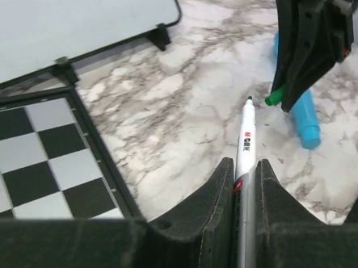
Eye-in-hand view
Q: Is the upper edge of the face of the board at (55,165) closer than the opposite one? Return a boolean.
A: False
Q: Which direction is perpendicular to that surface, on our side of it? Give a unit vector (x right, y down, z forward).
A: (0.16, -0.61, -0.78)
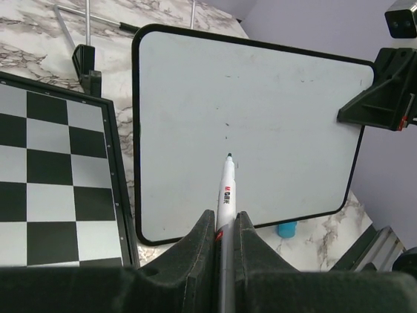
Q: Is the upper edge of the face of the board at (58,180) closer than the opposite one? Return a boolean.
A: False
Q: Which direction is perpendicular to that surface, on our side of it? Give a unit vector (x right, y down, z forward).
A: (0.56, -0.56, -0.61)
